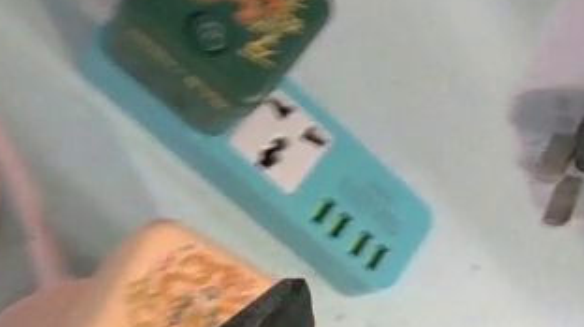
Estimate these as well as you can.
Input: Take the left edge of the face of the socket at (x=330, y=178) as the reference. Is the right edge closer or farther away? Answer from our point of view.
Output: Farther away.
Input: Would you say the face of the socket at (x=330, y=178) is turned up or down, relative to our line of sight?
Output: Up.
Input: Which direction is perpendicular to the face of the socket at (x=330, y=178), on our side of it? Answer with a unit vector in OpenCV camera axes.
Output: (0.36, -0.20, -0.91)
